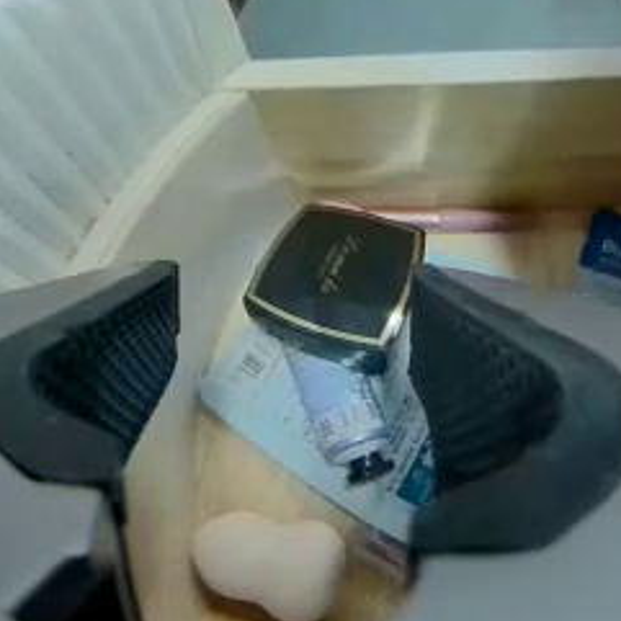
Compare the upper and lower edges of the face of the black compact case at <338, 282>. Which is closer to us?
The lower edge
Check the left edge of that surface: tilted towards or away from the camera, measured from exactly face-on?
Away from the camera
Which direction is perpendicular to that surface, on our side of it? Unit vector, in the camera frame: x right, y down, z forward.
[-0.22, -0.27, -0.94]
